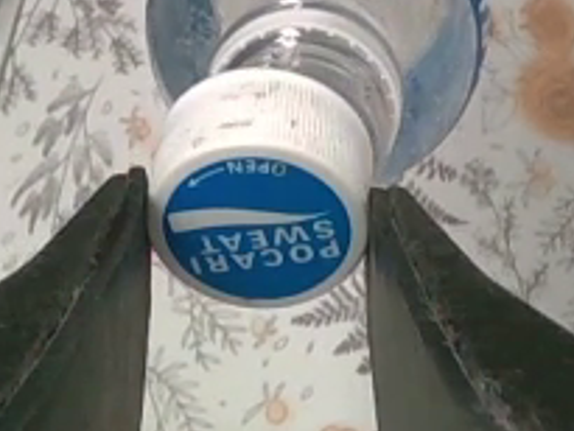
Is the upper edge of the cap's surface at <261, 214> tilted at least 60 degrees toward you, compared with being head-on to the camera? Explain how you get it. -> Normal (right, down, forward): [-0.04, 0.59, -0.81]
Result: No
